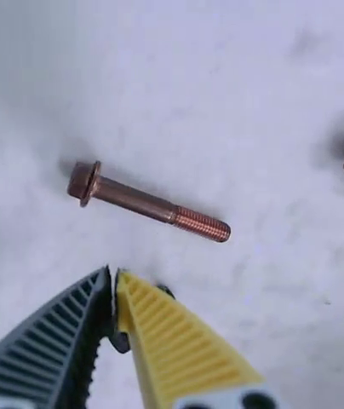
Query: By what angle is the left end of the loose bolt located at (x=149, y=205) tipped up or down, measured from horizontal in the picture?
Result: 20° up
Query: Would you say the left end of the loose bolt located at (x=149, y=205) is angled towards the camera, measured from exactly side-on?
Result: yes
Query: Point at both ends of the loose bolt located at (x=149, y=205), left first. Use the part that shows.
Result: (x=69, y=176) and (x=230, y=235)
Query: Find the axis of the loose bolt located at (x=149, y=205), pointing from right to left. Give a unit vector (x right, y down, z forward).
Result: x=-0.90, y=-0.34, z=-0.27
